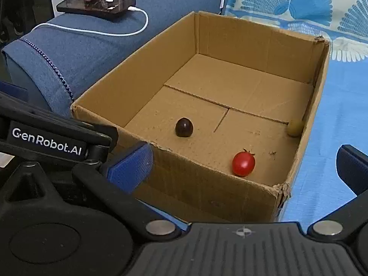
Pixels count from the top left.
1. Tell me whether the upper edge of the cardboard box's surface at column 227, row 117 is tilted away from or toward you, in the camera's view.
Away.
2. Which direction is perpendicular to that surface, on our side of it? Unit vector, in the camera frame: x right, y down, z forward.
[-0.08, -0.67, -0.74]
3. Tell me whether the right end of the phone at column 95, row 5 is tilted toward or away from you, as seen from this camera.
Toward.
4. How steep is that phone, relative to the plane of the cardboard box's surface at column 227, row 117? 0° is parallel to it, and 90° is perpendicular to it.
3°.
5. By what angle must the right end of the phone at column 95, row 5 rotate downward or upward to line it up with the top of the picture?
Turn it up by 4°.
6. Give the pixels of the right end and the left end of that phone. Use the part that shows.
column 135, row 8 and column 56, row 3
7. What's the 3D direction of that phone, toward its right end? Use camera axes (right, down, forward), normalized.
[0.97, 0.17, -0.19]
